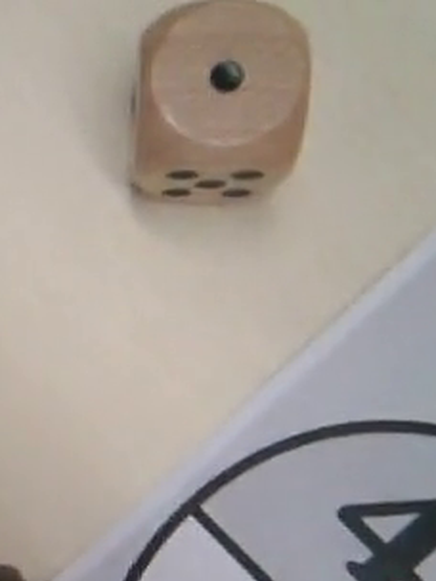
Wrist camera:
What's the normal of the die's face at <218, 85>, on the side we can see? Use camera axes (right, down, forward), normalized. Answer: [0.16, -0.21, -0.96]
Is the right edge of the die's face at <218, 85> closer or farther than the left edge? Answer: farther
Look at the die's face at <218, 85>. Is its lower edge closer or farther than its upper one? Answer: closer
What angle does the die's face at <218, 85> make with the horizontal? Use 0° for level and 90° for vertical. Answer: 1°
